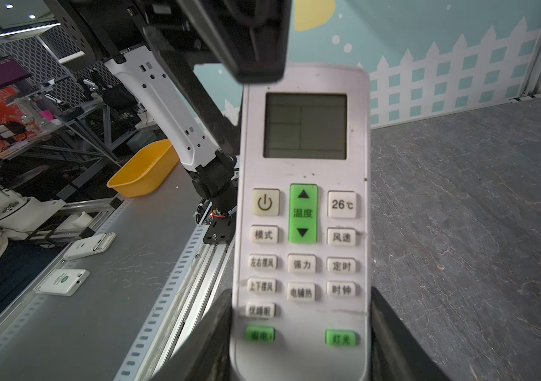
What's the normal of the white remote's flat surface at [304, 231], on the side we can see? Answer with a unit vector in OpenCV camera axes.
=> x=-0.16, y=-0.04, z=-0.99
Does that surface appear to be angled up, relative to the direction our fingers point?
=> Yes
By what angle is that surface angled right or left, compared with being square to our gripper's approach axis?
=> 2 degrees left
